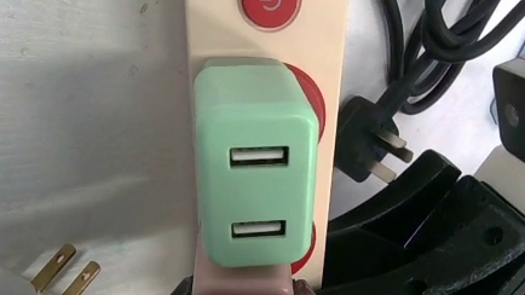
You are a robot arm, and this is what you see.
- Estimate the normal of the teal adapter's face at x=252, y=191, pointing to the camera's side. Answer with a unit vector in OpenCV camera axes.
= x=0.07, y=0.41, z=-0.91
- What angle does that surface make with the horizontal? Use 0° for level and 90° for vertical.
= 39 degrees
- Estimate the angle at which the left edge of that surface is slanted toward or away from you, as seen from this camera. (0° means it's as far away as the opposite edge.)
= 3 degrees toward
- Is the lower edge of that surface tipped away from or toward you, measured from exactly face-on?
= away
